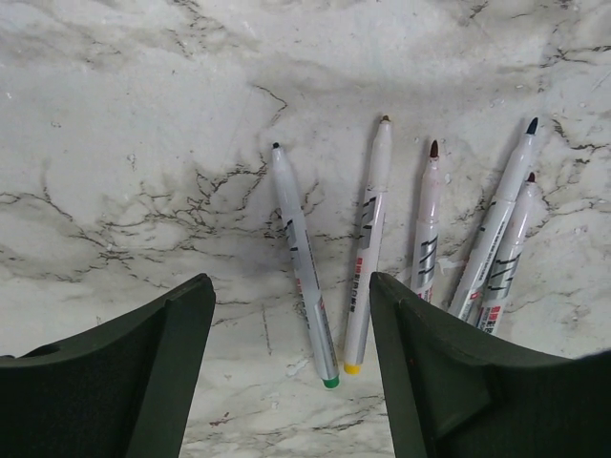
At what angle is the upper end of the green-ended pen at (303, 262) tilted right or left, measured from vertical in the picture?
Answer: Left by 13 deg.
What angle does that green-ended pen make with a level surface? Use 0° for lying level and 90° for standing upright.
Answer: 2 deg.
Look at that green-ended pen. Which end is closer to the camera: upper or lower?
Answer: The upper end.
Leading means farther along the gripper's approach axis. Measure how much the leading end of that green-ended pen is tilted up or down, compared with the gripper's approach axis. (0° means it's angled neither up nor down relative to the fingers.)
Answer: Up by 61 deg.
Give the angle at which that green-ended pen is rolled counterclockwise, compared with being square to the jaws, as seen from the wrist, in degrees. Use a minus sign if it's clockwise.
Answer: 13
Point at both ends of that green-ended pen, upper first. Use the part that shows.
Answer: (275, 143) and (332, 387)
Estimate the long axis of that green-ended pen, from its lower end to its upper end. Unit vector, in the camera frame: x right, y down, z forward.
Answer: (-0.20, -0.92, -0.34)
